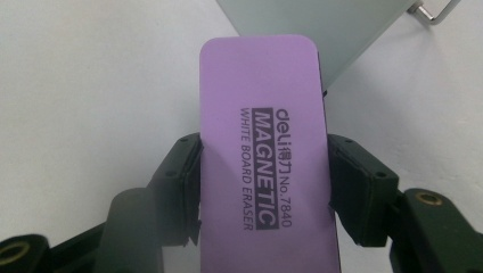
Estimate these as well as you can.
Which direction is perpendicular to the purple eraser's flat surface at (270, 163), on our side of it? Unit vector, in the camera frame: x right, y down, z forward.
x=-0.02, y=-0.18, z=-0.98
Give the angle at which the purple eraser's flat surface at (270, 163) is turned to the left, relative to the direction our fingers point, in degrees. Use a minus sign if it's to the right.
2
